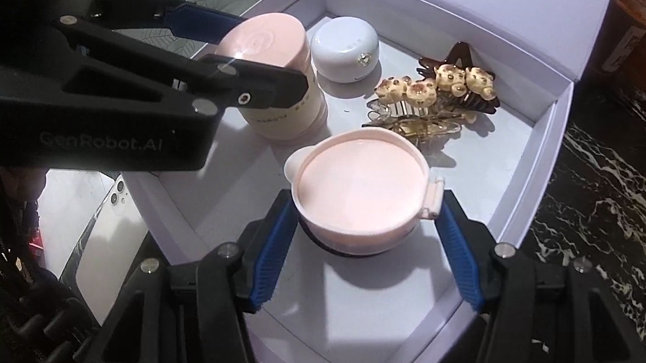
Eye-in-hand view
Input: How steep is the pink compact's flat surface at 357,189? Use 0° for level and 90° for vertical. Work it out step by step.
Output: Normal (right, down, forward): [-0.21, -0.50, -0.84]
Up: [-0.18, -0.29, -0.94]
Result: 13°
